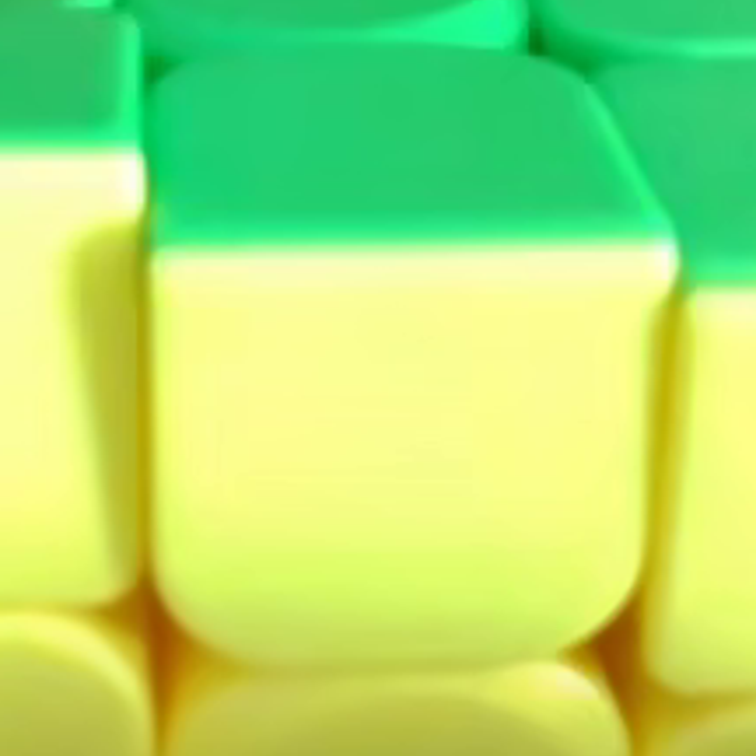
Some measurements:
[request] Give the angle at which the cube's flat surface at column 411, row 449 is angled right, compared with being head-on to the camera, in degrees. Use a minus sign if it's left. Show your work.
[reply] Normal (right, down, forward): (0.07, 0.49, -0.87)
Result: 6
